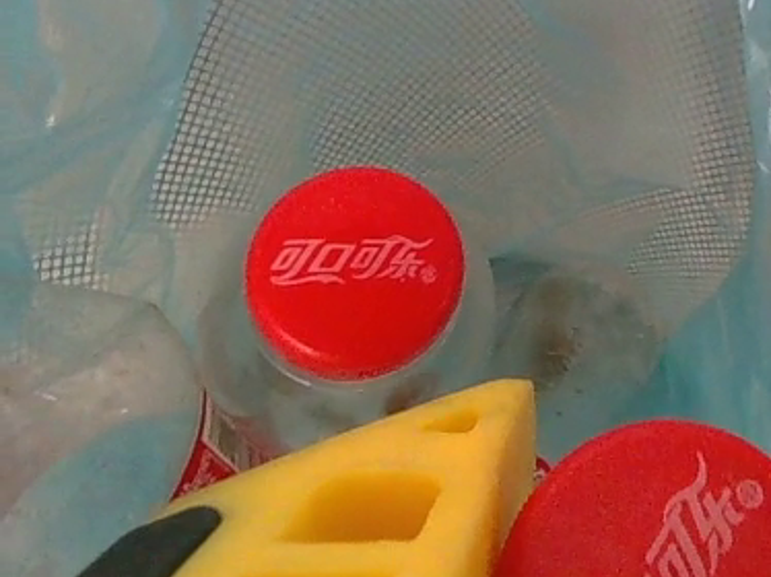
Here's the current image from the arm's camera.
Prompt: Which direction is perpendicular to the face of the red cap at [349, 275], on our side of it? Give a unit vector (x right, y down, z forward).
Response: x=0.02, y=-0.40, z=-0.92

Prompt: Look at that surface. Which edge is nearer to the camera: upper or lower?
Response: Lower

